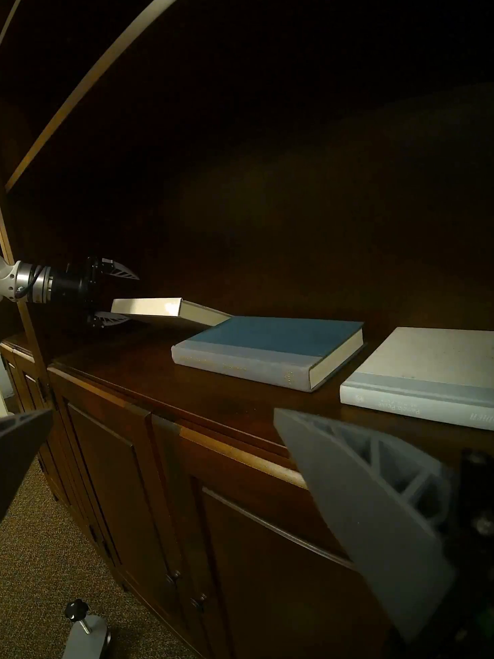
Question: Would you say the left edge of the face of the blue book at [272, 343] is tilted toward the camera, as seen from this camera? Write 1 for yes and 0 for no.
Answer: 0

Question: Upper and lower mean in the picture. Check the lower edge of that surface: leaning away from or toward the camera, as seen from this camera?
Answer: toward

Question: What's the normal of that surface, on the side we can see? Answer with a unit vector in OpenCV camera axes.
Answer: (-0.16, -0.95, -0.27)

